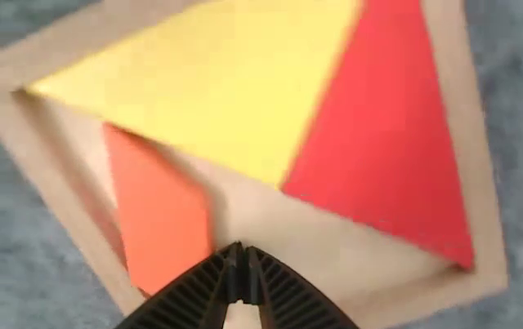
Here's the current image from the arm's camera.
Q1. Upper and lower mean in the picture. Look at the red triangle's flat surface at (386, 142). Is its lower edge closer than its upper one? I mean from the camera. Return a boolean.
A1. False

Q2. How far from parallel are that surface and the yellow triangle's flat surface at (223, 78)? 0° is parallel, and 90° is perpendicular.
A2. 2 deg

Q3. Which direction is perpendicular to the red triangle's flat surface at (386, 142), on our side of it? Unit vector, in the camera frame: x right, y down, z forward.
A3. [0.03, 0.27, -0.96]

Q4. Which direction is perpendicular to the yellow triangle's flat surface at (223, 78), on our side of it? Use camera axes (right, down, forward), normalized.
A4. [0.01, 0.30, -0.95]

